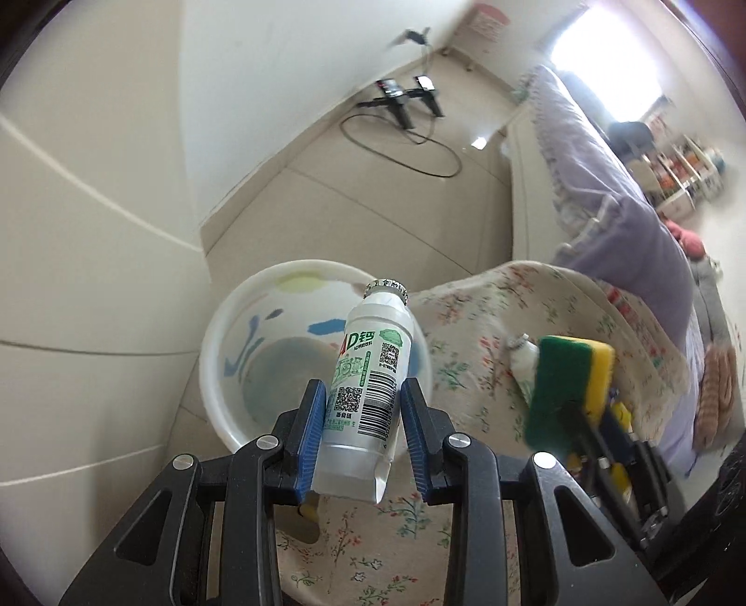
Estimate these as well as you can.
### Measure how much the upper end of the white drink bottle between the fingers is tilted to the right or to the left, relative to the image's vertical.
12° right

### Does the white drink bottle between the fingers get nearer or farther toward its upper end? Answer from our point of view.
farther

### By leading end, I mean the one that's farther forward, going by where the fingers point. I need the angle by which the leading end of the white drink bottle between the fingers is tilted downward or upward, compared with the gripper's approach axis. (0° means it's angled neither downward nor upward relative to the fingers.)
41° up

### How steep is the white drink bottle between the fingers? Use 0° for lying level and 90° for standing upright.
10°

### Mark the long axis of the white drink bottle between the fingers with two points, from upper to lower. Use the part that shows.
[390, 279] and [343, 500]

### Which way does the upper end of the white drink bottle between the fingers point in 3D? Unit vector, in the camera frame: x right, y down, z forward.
(0.18, -0.79, 0.59)

